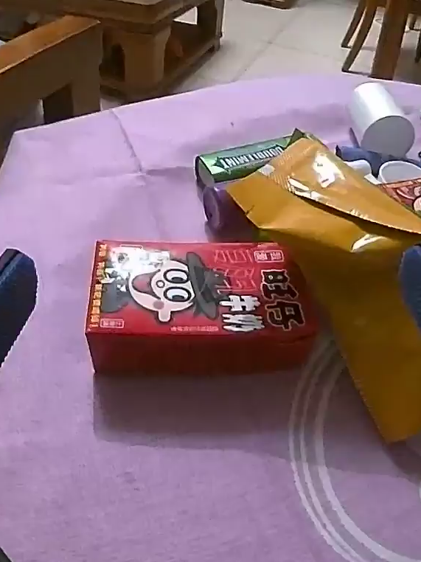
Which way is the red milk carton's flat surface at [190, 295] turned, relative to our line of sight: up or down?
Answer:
up
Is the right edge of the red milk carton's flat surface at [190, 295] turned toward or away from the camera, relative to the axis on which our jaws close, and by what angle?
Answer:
away from the camera by 4°
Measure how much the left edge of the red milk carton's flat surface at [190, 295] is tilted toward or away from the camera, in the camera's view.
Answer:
toward the camera by 3°
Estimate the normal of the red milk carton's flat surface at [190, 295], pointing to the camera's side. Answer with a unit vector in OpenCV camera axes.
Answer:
[0.07, -0.58, -0.81]
